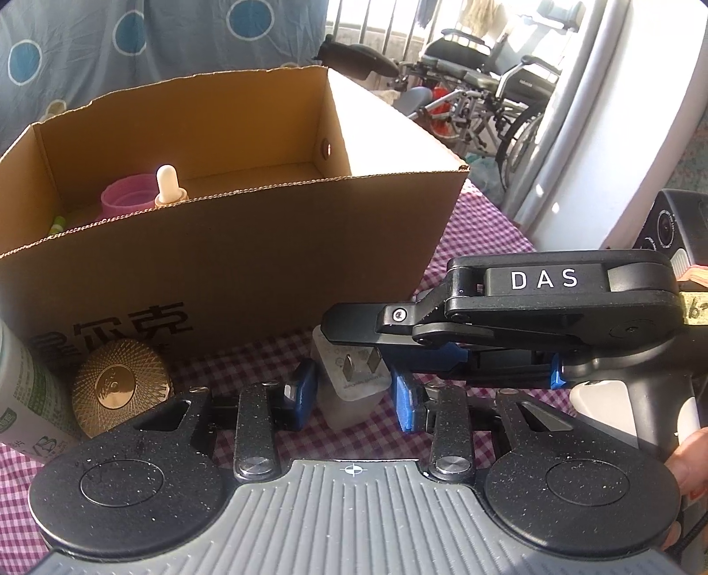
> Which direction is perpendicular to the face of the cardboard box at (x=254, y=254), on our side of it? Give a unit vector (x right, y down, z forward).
(0.41, 0.75, -0.53)
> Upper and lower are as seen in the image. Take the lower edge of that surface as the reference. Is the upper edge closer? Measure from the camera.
yep
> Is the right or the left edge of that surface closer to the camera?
left
